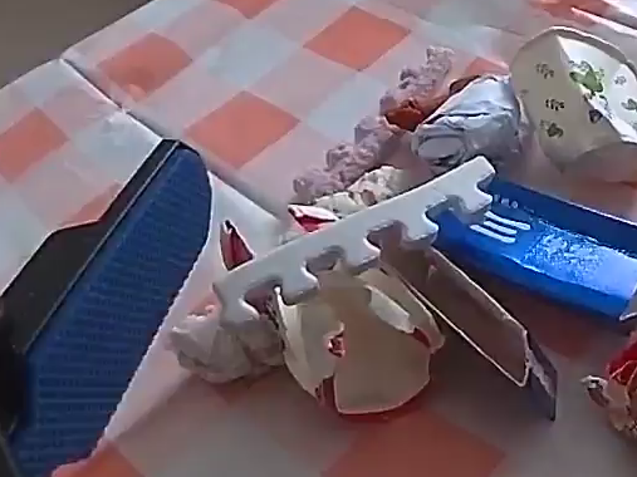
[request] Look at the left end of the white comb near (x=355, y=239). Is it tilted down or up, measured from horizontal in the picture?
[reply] down
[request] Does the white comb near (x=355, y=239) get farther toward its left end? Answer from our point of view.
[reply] no
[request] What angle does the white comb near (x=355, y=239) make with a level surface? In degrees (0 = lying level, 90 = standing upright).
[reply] 5°
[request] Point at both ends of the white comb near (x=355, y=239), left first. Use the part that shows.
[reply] (x=213, y=299) and (x=496, y=173)
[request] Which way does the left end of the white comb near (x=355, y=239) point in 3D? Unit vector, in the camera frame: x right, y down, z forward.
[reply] (-0.89, 0.40, -0.22)
